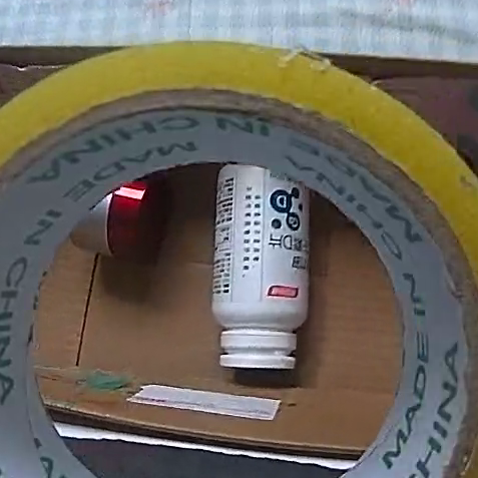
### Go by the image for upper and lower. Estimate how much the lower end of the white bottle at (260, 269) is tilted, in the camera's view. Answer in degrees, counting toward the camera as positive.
5

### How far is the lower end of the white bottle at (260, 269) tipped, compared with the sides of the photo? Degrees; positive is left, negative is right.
2

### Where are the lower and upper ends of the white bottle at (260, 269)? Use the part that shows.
(256, 372) and (263, 164)

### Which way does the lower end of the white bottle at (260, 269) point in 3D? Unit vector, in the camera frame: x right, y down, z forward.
(-0.04, 0.99, -0.14)

